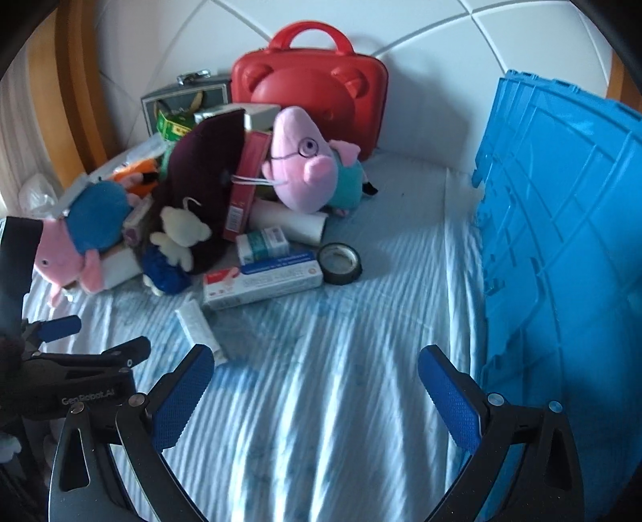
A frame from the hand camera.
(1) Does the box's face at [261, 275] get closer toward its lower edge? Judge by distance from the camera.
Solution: yes
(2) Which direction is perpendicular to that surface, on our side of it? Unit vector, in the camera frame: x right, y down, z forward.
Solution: (0.09, -0.58, -0.81)
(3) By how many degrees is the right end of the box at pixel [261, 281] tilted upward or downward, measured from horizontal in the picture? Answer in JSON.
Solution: {"direction": "up", "degrees": 14}
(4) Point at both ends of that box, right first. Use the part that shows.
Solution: [320, 266] and [202, 296]
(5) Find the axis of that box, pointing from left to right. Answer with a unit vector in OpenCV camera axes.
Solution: (0.94, -0.22, 0.27)
